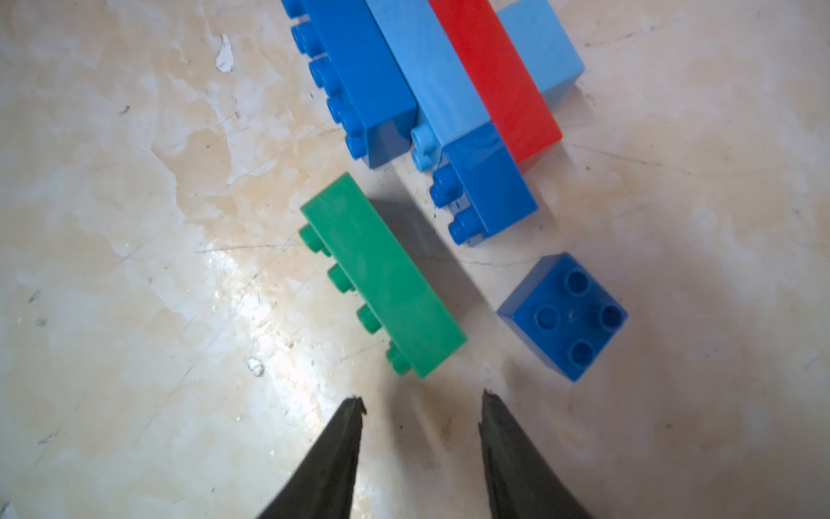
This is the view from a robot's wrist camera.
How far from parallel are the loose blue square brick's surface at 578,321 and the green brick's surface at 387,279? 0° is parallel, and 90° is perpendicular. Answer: 6°
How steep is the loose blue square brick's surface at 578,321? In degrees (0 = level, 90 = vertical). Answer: 3°
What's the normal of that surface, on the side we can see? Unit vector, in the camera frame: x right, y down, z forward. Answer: x=-0.04, y=-0.08, z=-1.00
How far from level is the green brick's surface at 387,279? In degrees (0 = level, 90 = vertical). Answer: 3°
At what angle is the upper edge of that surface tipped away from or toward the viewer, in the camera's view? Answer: 2° away from the viewer
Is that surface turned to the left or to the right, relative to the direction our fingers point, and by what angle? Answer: 6° to the right
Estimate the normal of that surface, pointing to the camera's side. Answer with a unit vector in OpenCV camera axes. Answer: x=0.07, y=-0.09, z=-0.99
